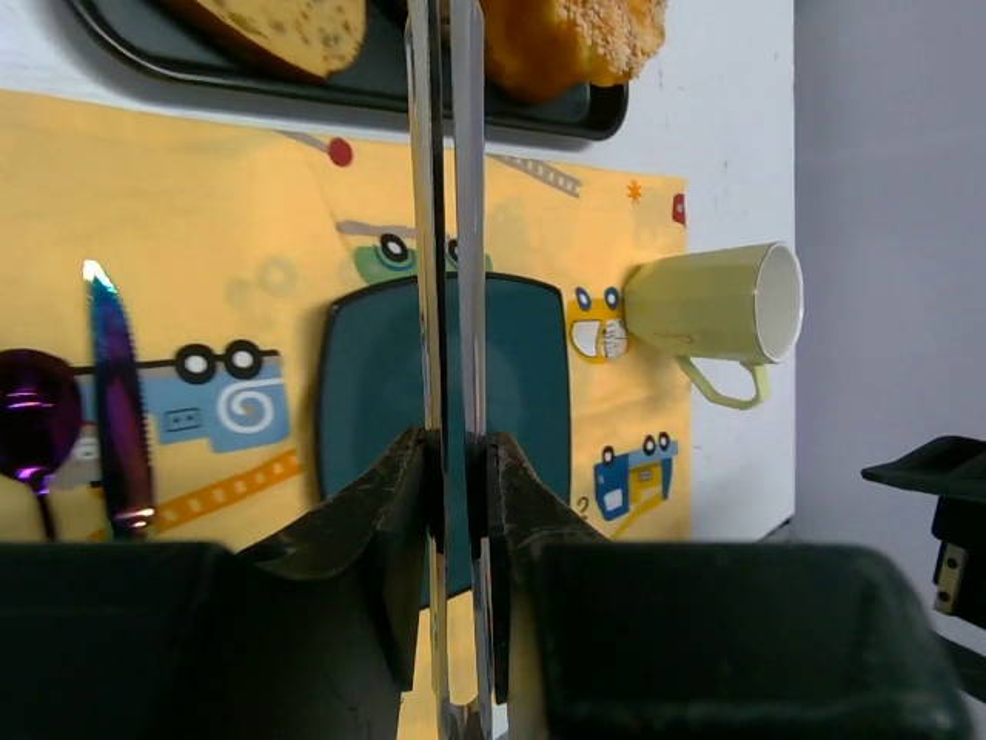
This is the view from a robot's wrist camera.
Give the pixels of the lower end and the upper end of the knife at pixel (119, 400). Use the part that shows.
(135, 539) and (103, 261)
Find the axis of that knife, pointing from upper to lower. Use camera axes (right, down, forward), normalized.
(0.04, 0.99, 0.12)
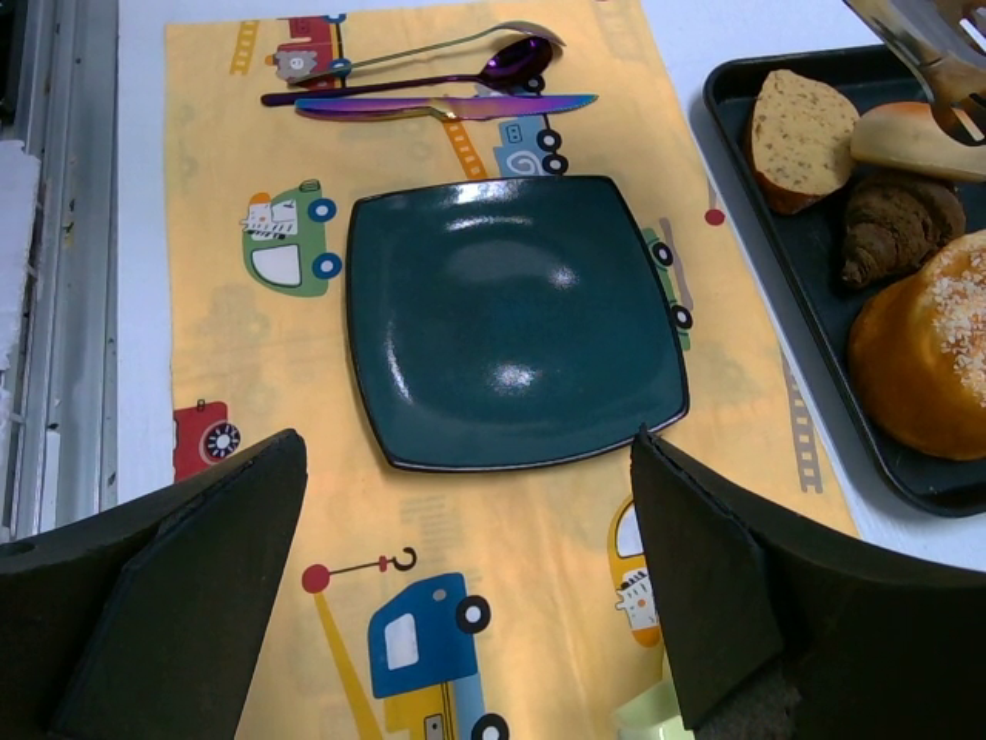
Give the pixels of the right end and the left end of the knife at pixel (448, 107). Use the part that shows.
(596, 105) and (296, 110)
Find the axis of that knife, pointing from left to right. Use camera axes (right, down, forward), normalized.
(0.99, -0.06, 0.11)
